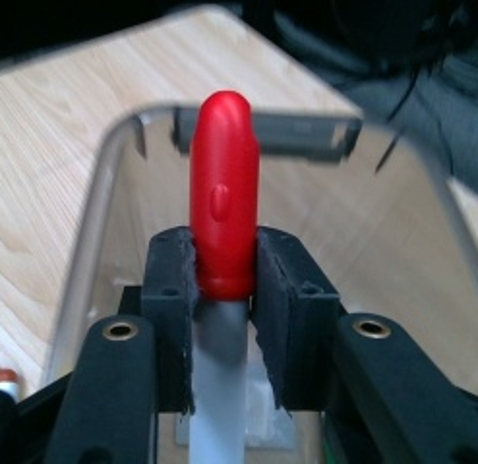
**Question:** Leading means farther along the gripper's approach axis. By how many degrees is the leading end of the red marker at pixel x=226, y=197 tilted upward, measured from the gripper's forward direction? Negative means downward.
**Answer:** 73

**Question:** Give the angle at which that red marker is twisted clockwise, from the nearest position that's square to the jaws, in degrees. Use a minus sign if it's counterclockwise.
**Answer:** 2

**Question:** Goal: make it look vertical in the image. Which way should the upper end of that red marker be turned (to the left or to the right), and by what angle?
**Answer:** Turn it left by 2 degrees.

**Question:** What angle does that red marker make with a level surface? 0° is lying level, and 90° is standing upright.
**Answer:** 35 degrees.

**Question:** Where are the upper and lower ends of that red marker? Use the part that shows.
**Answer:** x=230, y=91 and x=221, y=299

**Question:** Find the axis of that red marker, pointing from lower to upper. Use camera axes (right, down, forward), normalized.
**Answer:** [0.04, -1.00, -0.01]

